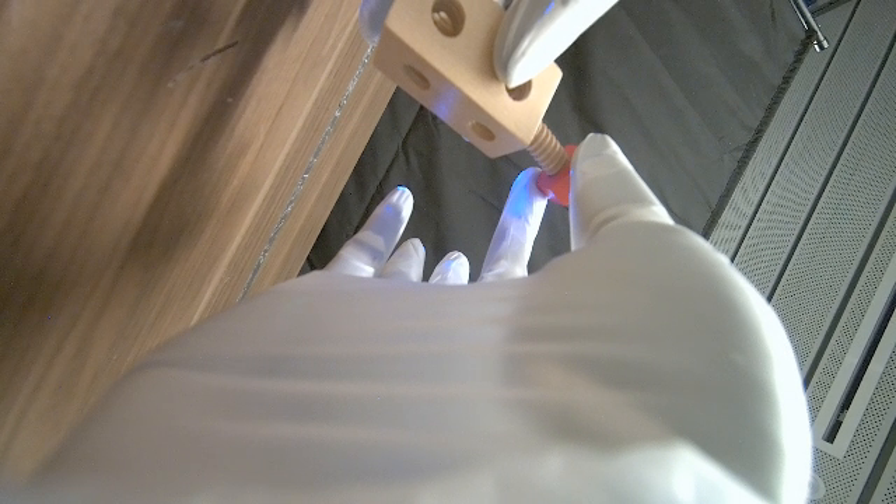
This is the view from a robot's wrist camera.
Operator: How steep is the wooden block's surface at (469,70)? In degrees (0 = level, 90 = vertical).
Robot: 87 degrees
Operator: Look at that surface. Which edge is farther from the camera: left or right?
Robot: right
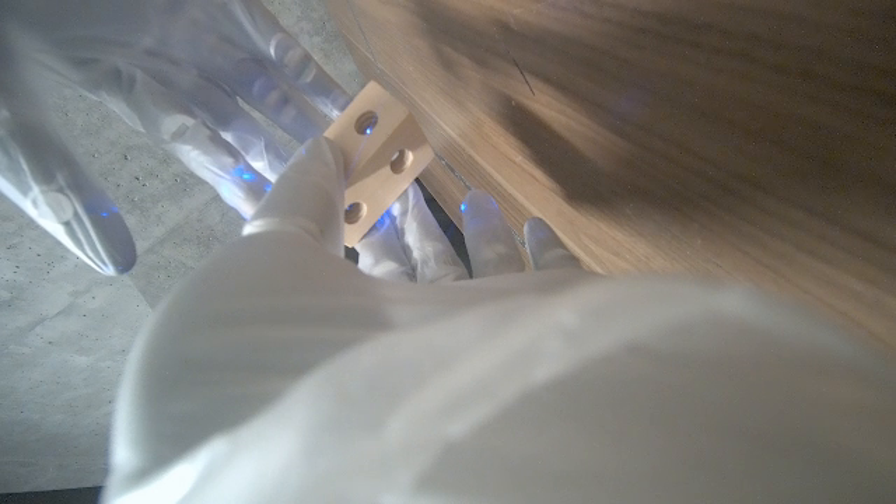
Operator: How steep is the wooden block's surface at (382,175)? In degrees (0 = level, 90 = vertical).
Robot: 83 degrees
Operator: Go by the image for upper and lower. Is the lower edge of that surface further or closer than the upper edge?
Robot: further
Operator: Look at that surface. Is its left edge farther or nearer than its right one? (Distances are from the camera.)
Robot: nearer
